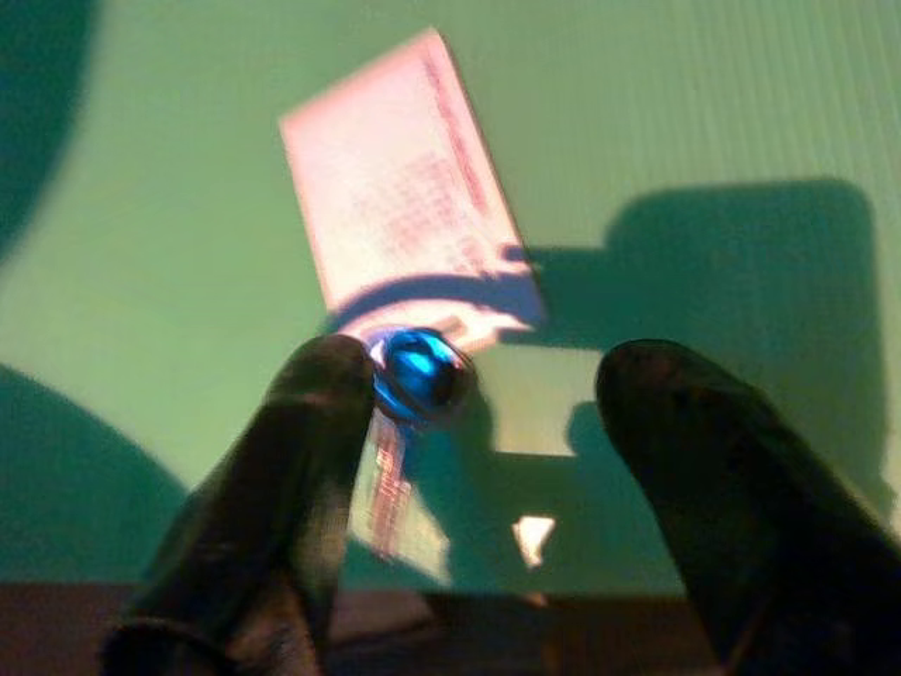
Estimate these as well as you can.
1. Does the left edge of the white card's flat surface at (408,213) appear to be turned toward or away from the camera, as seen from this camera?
Away.
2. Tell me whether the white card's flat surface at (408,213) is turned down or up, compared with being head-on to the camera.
Up.
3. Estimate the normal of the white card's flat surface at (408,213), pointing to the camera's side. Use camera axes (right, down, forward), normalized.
x=-0.33, y=-0.12, z=-0.94
